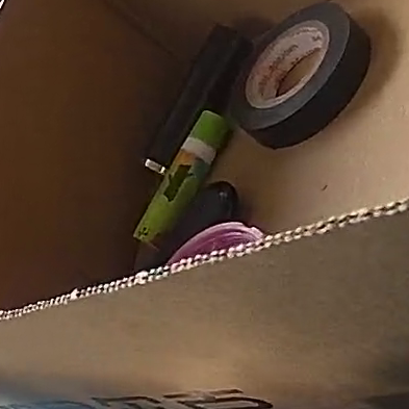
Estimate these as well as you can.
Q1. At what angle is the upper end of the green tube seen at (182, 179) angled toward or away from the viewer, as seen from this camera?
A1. Away from the viewer by 9°.

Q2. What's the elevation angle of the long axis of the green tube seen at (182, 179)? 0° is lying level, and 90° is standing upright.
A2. 1°.

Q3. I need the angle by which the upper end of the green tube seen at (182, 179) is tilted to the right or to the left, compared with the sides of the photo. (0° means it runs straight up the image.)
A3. To the right by 31°.

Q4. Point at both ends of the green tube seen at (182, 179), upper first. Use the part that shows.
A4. (222, 113) and (143, 245)

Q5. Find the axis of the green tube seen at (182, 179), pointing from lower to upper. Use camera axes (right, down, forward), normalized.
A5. [0.50, -0.85, 0.14]

